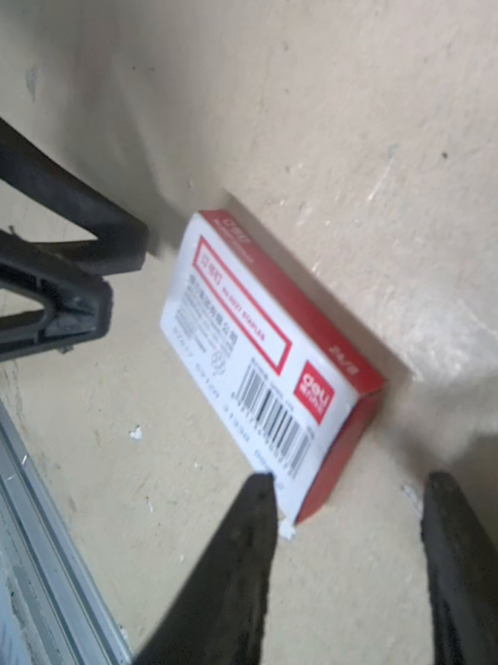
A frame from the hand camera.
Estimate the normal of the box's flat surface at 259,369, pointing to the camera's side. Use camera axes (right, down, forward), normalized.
(-0.76, 0.16, -0.62)
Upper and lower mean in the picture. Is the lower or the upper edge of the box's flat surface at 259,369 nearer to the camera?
The upper edge.
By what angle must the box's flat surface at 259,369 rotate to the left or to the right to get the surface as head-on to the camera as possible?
Turn it 50° to the right.
